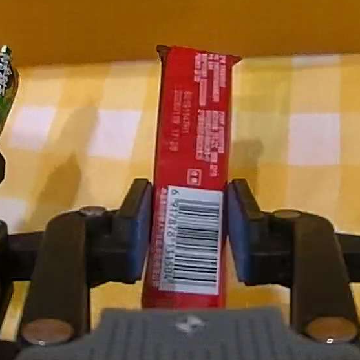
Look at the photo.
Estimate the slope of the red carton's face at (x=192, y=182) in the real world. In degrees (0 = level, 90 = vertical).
19°.

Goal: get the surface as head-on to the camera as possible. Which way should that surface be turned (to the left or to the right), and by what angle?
Turn it 4° left.

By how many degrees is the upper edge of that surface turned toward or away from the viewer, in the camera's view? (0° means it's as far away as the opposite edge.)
13° away.

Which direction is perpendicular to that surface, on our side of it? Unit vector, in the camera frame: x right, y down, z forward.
[0.04, -0.24, -0.97]

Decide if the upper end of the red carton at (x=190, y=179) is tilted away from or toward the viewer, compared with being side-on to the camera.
Away.

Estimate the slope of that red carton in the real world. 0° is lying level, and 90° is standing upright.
10°.

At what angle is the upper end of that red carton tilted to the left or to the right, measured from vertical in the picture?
2° right.

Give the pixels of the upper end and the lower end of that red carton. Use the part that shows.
(x=195, y=48) and (x=185, y=309)

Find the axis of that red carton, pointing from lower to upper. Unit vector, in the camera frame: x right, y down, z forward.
[0.05, -0.97, 0.24]

